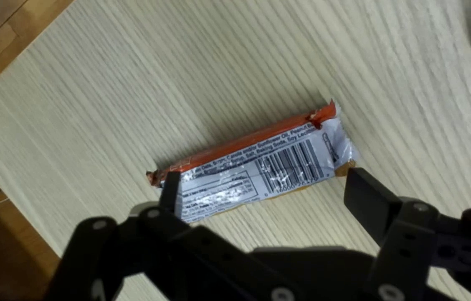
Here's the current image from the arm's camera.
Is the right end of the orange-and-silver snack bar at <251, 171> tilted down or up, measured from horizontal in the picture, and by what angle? 21° up
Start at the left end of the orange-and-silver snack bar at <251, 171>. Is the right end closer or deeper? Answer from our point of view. closer
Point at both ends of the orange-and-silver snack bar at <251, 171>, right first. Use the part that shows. <351, 132> and <158, 208>
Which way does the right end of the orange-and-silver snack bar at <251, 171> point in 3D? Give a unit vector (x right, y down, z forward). [0.91, -0.38, -0.18]
